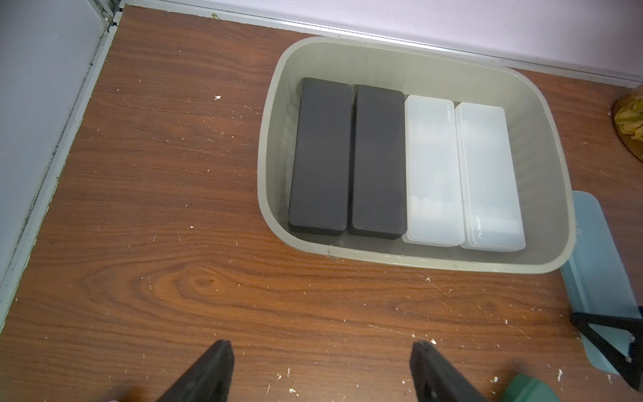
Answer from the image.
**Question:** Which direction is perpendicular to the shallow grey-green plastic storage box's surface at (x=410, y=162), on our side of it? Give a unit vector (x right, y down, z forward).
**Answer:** [0.10, -0.31, -0.94]

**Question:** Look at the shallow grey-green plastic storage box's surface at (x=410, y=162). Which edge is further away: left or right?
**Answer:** right

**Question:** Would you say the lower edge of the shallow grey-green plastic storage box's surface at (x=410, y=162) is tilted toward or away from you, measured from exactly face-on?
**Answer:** toward

